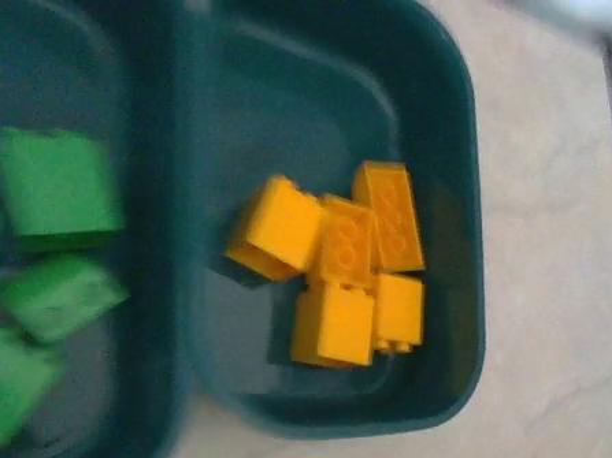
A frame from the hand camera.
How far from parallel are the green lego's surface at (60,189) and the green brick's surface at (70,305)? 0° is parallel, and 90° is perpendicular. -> 31 degrees
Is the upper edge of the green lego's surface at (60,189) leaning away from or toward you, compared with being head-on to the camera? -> Away from me
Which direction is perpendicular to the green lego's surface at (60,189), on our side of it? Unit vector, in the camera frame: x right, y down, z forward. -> (0.47, -0.25, -0.85)
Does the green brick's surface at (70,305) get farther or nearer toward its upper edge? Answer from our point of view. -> Nearer
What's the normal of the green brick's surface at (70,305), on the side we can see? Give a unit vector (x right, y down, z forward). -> (0.20, 0.19, -0.96)
